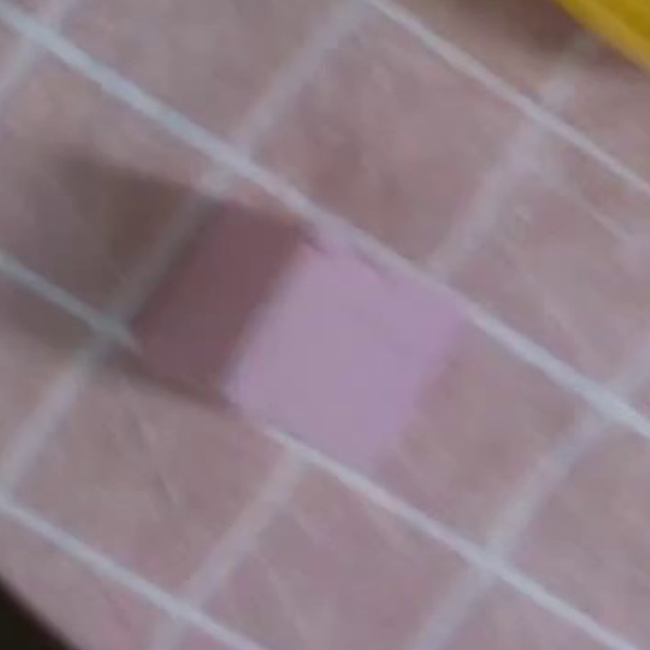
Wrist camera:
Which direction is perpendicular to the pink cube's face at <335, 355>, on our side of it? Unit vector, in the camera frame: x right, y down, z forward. (0.49, 0.23, -0.84)
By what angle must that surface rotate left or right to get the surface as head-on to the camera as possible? Turn it 31 degrees left
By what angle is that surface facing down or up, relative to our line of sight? 16 degrees down
